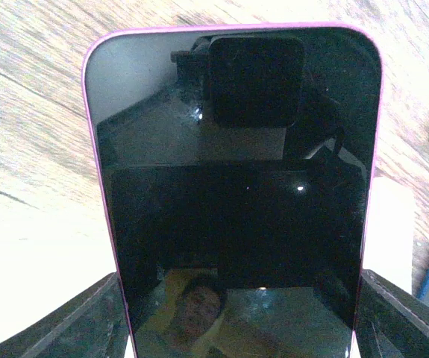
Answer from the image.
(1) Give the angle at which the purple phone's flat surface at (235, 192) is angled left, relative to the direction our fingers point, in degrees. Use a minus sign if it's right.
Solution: -2
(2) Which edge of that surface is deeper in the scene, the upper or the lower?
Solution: lower
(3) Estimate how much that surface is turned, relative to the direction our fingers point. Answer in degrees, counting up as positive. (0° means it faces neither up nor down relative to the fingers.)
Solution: 10
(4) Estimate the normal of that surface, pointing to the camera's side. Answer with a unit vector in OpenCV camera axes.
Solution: (-0.05, 0.26, -0.97)
